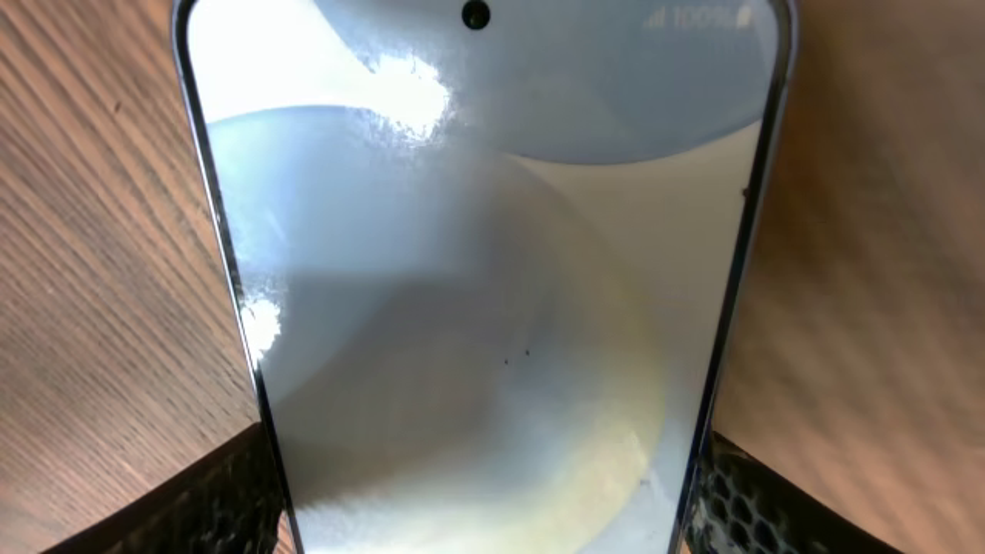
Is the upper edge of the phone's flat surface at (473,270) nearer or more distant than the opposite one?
nearer
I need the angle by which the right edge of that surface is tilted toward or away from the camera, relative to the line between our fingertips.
toward the camera by 2 degrees
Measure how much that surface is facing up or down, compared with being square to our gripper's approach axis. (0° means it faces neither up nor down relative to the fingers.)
up by 4 degrees
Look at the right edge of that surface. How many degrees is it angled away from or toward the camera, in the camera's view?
toward the camera by 5 degrees
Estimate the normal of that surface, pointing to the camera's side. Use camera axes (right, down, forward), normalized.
(-0.04, 0.37, -0.93)
